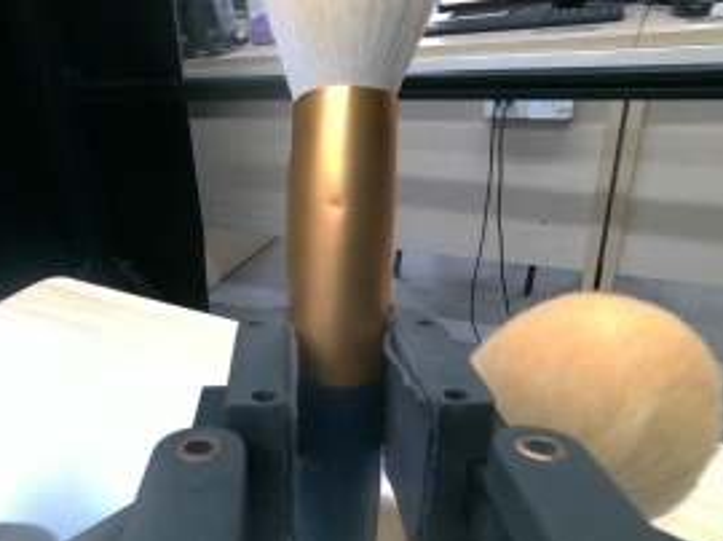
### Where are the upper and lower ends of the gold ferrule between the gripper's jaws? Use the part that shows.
(347, 86) and (333, 384)

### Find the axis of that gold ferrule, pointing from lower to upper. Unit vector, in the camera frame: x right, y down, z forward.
(0.05, -1.00, -0.04)

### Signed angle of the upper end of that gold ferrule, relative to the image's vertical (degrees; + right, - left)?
3

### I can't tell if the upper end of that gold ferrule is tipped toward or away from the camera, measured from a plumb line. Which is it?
Away from the camera

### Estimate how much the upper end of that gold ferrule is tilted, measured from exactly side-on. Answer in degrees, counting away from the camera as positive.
0

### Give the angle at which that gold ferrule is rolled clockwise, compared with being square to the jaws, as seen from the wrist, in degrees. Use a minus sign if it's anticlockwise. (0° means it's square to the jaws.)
2

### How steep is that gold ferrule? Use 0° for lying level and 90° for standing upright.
64 deg

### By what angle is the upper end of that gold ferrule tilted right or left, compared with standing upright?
Right by 8 deg

